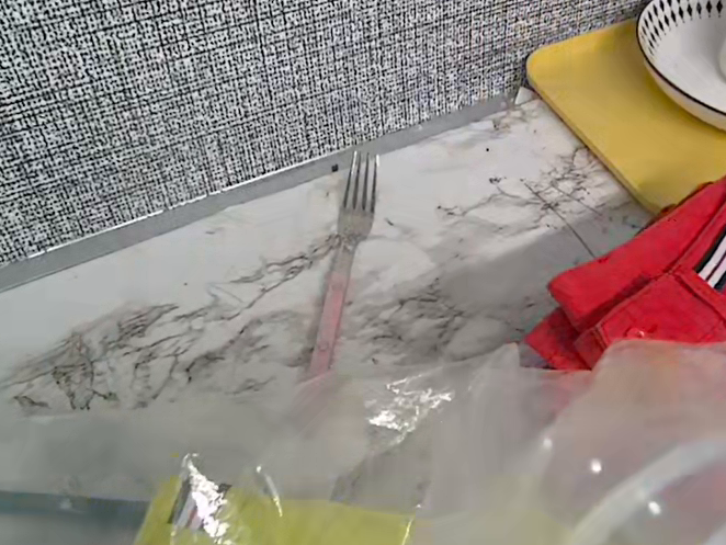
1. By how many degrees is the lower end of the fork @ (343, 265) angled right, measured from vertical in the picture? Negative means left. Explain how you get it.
Ends: lower (316, 378); upper (369, 152)
Result: -13
